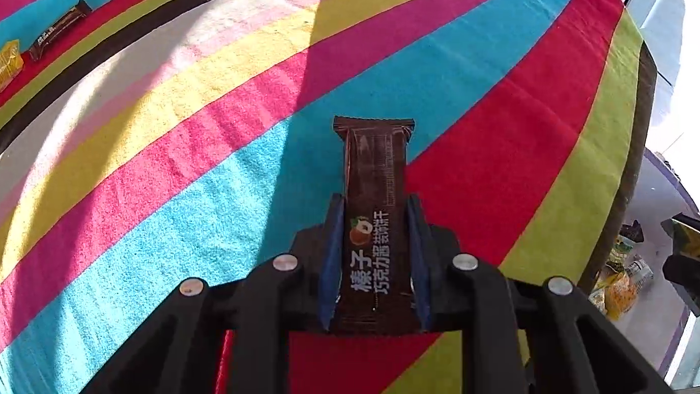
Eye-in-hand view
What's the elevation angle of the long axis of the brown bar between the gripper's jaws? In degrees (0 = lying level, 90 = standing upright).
2°.

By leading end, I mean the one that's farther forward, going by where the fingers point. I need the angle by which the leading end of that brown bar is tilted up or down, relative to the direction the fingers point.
Up by 36°.

